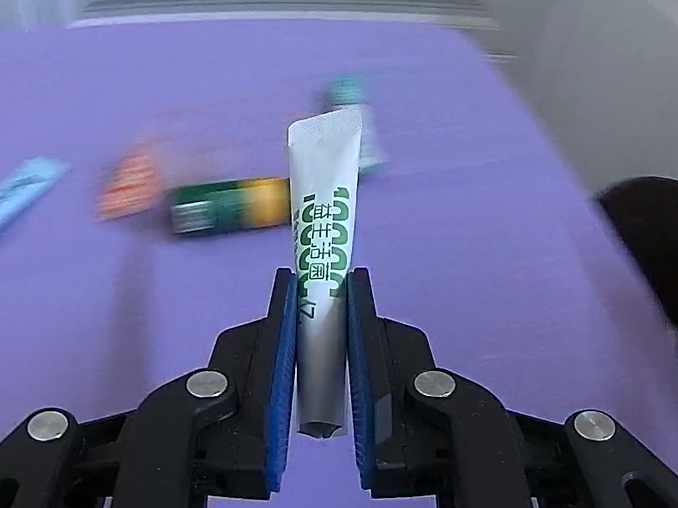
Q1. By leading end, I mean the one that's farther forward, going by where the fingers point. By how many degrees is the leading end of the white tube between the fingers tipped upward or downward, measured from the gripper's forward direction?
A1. Up by 37 degrees.

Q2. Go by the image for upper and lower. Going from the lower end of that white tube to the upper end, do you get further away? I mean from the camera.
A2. Yep.

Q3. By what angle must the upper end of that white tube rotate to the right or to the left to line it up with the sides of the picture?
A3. Turn it left by 1 degree.

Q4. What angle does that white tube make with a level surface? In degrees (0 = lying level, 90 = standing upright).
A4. 11 degrees.

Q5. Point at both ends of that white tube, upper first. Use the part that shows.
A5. x=325, y=108 and x=321, y=437

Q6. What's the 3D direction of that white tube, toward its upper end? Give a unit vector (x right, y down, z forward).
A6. (0.00, -0.89, 0.46)

